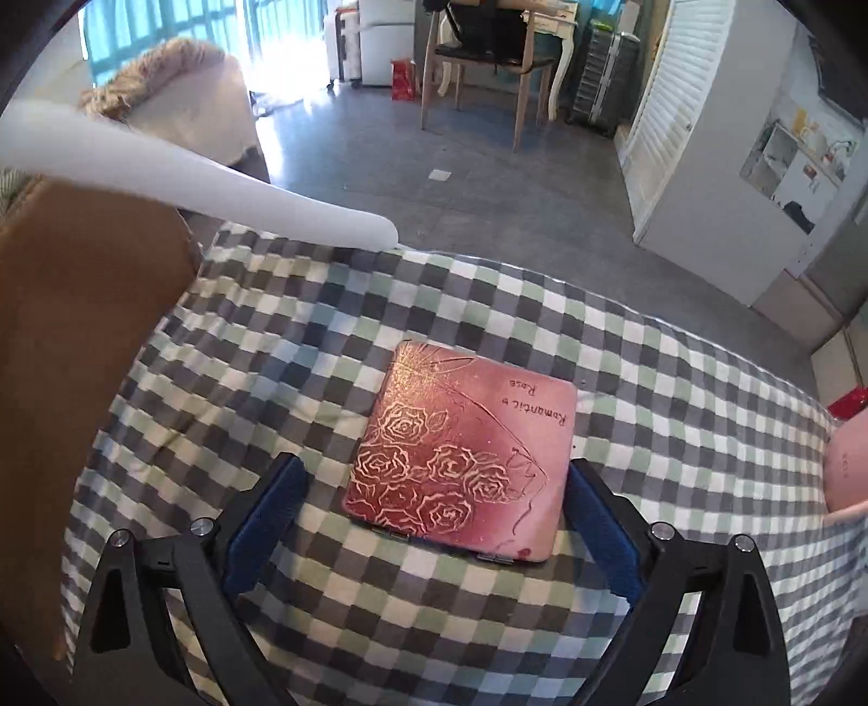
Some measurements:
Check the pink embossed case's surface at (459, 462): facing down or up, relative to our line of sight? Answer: up
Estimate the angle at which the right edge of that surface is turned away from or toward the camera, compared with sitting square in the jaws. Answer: 0 degrees
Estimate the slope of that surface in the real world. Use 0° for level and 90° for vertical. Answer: 1 degree
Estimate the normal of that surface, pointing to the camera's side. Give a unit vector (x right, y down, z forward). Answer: (0.00, -0.50, -0.87)
